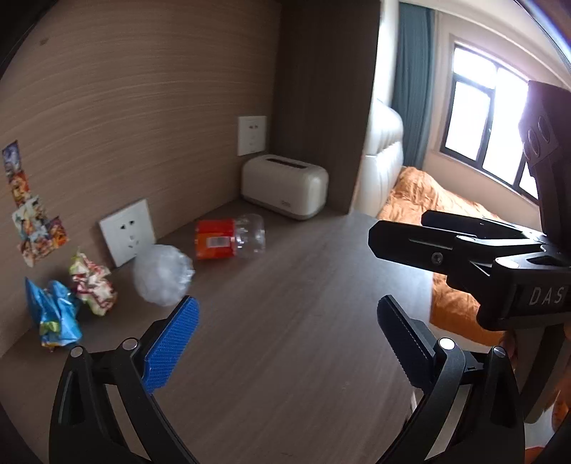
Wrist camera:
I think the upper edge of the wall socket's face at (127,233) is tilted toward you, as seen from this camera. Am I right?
yes
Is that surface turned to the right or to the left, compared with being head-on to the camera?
right
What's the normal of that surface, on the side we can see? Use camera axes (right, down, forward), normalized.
[0.85, 0.33, -0.41]
